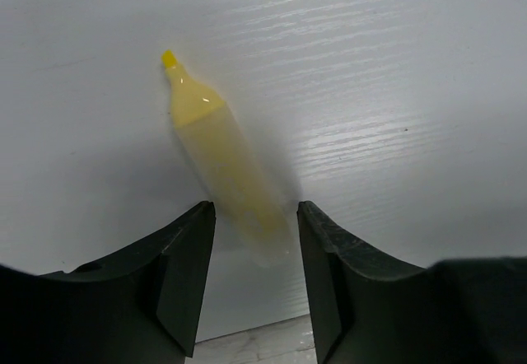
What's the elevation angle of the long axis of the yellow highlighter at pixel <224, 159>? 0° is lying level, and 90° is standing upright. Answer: 0 degrees.
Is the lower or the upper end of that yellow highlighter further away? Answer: The lower end.
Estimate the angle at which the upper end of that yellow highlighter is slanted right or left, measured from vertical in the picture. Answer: Left by 30 degrees.
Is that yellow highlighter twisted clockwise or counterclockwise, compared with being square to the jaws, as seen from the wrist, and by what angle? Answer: Counterclockwise by 27 degrees.
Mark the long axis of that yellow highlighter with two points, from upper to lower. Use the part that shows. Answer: <163, 52> and <281, 260>
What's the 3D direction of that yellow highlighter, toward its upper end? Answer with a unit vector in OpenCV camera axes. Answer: (-0.43, -0.81, -0.40)
